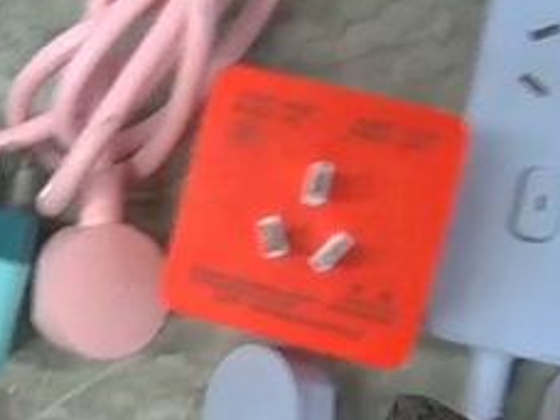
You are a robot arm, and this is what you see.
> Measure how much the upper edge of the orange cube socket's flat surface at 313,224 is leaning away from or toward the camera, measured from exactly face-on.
0°.
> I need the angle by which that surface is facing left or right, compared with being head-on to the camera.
0°.
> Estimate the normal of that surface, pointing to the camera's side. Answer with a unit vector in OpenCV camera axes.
x=-0.03, y=-0.01, z=-1.00
